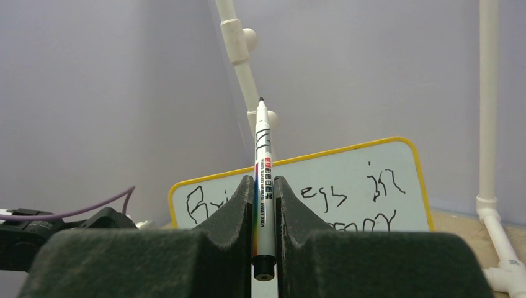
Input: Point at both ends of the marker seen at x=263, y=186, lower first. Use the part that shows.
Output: x=264, y=280 and x=262, y=97
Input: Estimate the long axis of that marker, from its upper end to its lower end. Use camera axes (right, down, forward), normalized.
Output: [0.01, 0.61, -0.80]
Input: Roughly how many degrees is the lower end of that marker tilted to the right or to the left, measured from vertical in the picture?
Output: Right by 1°
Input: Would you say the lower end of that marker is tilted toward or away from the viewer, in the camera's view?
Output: Toward
